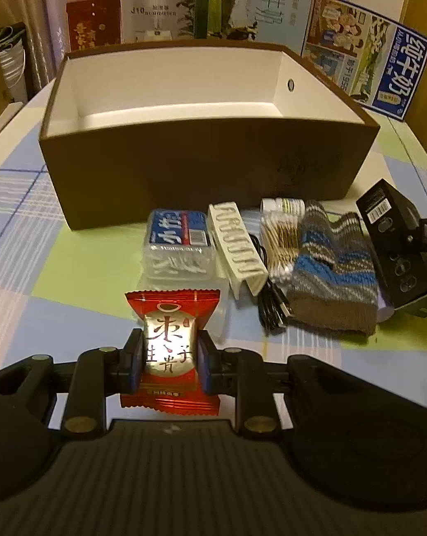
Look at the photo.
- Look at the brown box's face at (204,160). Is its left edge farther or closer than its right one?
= closer
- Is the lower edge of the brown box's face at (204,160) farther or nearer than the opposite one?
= farther
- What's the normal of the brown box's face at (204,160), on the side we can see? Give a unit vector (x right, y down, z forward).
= (0.24, 0.84, -0.48)
